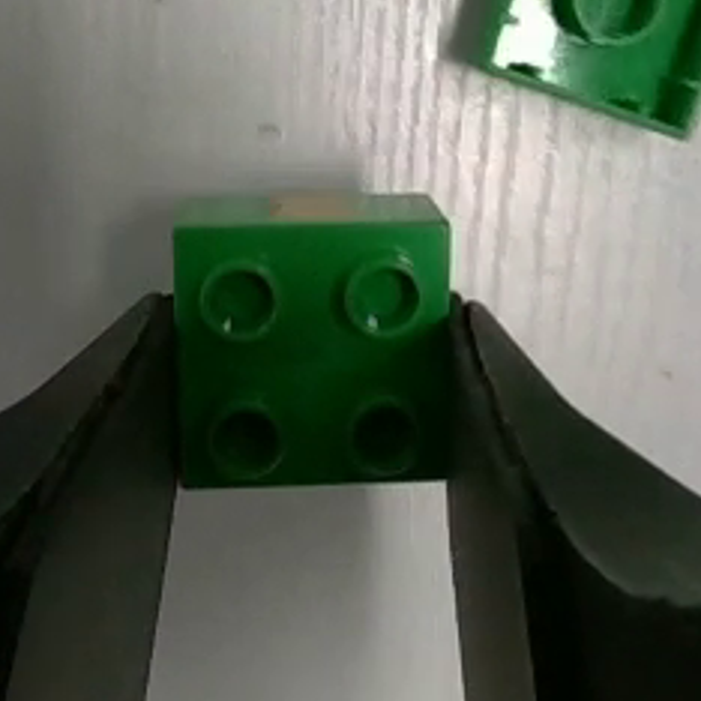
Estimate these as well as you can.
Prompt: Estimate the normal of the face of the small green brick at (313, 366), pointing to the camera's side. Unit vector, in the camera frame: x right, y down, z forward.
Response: [0.05, 0.23, -0.97]

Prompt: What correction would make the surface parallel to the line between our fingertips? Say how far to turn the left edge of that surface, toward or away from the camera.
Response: turn it away from the camera by 4°

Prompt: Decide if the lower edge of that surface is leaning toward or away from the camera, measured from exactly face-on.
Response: away

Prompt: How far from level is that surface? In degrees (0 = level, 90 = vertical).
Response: 5°

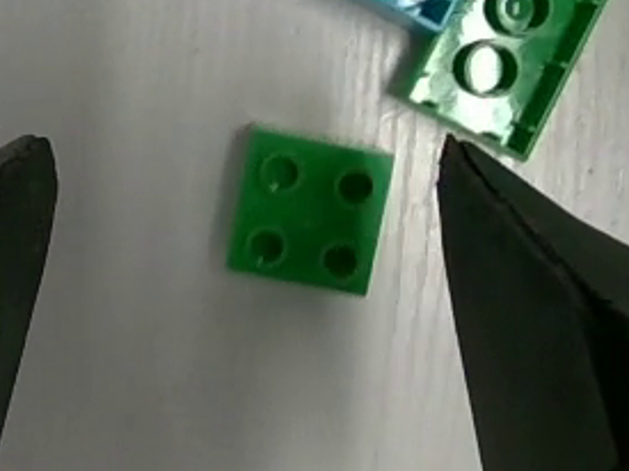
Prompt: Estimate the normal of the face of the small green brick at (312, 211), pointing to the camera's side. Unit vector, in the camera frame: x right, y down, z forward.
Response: [0.06, 0.13, -0.99]

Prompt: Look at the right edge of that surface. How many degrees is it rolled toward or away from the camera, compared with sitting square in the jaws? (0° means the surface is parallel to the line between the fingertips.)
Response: away by 1°

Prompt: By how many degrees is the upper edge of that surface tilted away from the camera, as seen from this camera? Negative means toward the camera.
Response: -6

